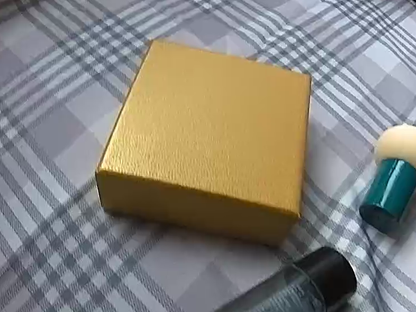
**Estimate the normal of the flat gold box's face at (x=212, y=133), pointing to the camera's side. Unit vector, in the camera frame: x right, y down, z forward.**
(0.12, -0.56, -0.82)

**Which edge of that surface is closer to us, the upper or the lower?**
Lower.

